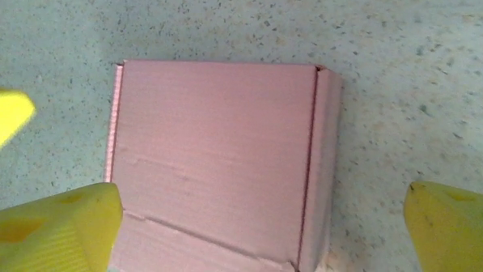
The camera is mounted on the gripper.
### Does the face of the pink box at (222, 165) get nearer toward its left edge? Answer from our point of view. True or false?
false

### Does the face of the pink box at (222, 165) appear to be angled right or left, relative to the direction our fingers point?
left

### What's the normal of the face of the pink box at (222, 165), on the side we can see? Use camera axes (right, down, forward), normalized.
(-0.51, 0.05, -0.86)

